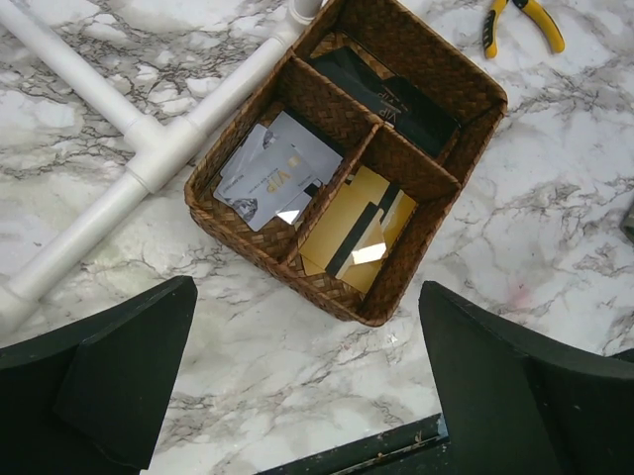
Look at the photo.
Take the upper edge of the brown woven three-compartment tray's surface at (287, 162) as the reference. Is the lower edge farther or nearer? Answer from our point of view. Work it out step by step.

Normal (right, down, forward): [0.22, -0.12, -0.97]
Result: Nearer

